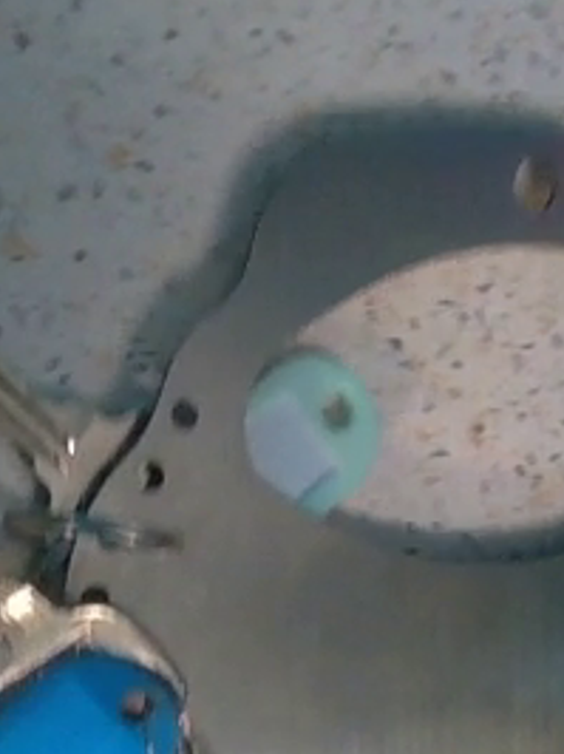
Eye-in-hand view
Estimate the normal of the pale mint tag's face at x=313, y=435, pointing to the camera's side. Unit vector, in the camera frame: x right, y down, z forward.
x=0.58, y=-0.01, z=-0.82
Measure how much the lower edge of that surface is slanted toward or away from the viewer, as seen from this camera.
away by 3 degrees
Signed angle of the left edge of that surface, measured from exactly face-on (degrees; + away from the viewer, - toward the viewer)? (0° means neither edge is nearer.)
-37
